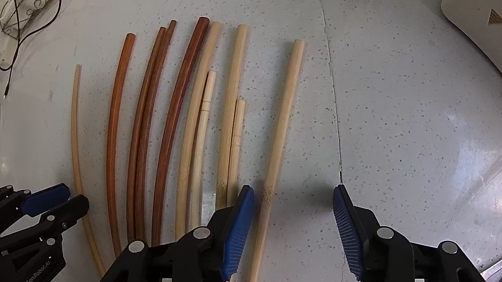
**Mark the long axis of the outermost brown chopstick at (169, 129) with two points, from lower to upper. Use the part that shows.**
(156, 246) and (205, 17)

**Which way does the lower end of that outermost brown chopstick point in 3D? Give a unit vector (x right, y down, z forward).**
[-0.21, 0.98, -0.02]

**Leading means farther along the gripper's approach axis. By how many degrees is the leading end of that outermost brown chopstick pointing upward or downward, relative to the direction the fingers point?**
up by 71°

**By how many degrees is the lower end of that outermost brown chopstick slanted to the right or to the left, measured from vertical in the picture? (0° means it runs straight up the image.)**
left by 12°

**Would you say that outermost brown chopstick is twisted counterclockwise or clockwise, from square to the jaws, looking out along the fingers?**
CW

